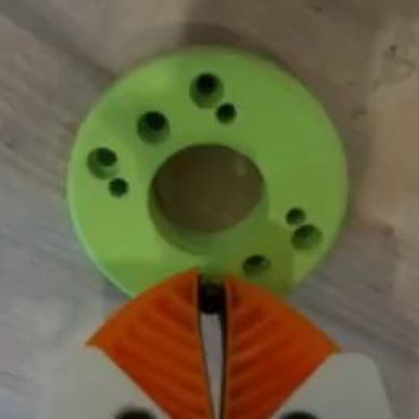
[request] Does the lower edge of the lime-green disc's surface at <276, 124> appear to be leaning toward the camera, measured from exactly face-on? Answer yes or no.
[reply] No.
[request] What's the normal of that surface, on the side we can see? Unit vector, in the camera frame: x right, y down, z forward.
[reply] [0.03, 0.32, -0.95]
